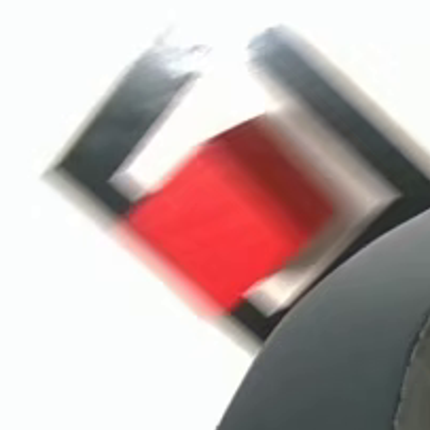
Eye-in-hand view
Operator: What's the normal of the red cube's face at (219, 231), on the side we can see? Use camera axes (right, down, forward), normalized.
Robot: [-0.39, 0.27, -0.88]
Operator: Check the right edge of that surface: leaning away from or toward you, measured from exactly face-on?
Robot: Toward
